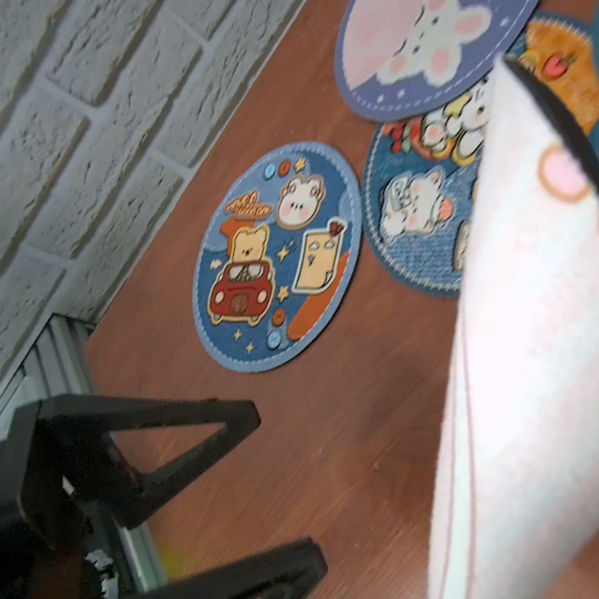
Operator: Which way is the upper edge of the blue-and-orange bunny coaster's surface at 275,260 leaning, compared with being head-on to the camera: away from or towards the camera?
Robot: Away
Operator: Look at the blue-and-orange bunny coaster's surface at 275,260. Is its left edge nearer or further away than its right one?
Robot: Further away
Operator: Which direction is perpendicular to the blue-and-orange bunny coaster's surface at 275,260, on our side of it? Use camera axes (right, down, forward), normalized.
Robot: [-0.71, -0.31, -0.64]
